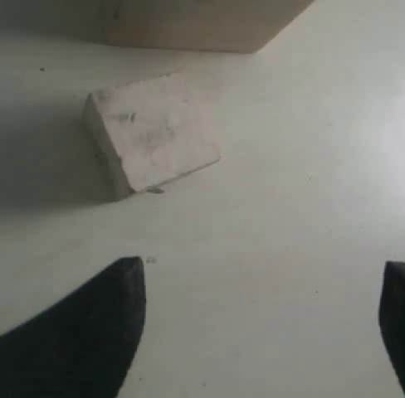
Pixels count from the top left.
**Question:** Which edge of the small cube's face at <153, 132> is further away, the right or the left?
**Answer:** the right edge

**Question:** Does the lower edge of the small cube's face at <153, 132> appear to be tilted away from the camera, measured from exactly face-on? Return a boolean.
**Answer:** false

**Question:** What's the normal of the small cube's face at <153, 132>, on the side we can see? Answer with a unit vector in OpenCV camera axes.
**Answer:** (0.31, -0.12, -0.94)

